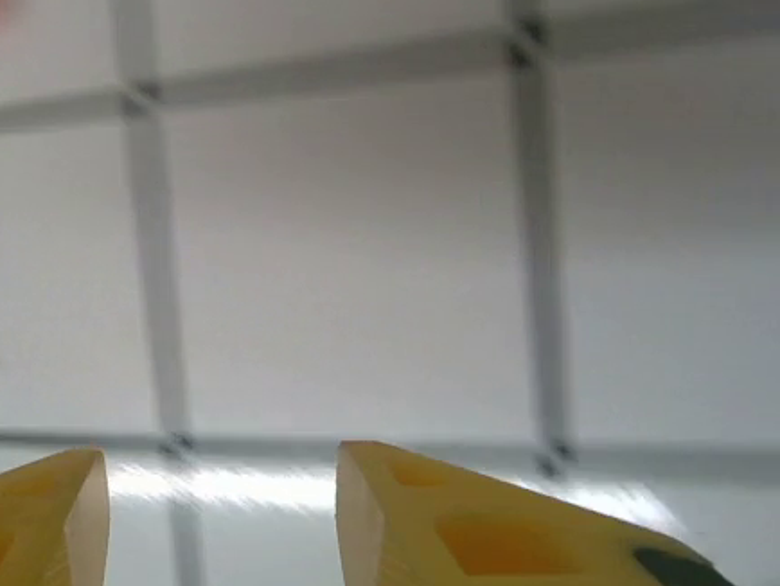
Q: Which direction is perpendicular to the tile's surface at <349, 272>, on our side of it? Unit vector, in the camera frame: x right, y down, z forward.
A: (-0.09, 0.18, -0.98)
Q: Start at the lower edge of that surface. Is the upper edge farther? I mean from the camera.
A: No.
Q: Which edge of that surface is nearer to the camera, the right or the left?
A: Right.
